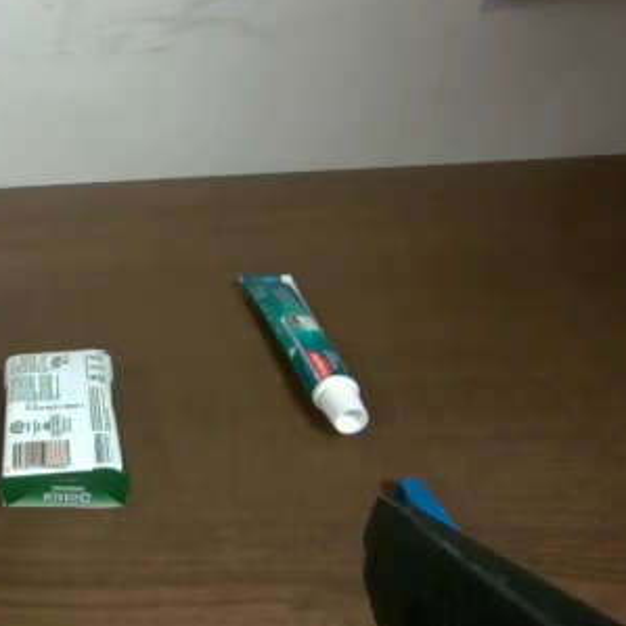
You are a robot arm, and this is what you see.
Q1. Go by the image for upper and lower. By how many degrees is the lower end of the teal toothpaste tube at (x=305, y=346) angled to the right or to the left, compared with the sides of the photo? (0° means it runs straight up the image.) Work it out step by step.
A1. Ends: lower (x=358, y=431); upper (x=255, y=267)
Result: 32° right

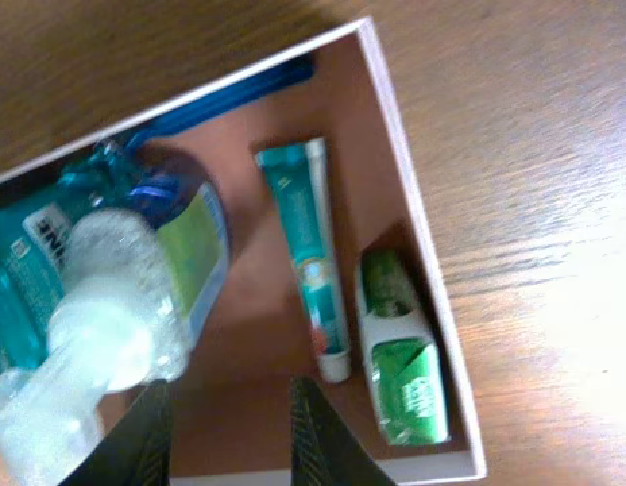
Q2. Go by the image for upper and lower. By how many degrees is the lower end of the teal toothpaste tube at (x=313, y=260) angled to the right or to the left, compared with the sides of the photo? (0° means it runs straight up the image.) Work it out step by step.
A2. Ends: lower (x=339, y=382); upper (x=287, y=144)
Result: 12° right

